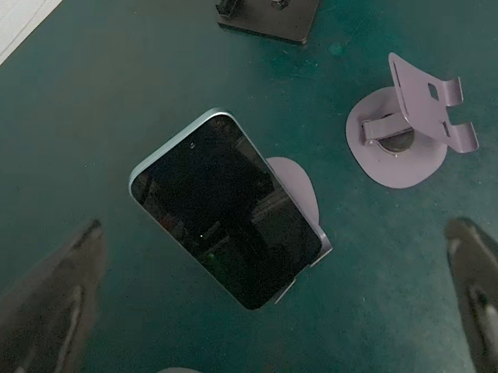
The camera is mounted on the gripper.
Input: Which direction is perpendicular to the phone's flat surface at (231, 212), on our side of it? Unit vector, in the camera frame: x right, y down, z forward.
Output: (0.30, 0.58, -0.76)
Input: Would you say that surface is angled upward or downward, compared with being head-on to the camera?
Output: Downward.
